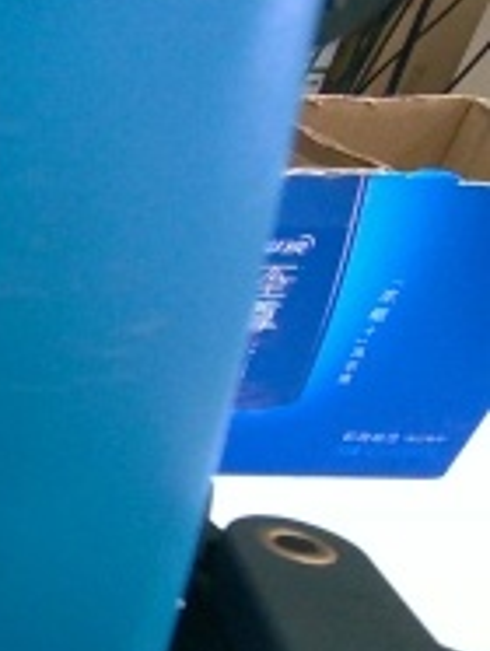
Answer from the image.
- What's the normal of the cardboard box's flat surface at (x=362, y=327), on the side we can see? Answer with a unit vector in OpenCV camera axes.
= [0.39, 0.54, -0.74]
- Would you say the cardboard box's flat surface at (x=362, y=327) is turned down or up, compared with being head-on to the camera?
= Down
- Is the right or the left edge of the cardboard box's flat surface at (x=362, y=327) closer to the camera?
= Left
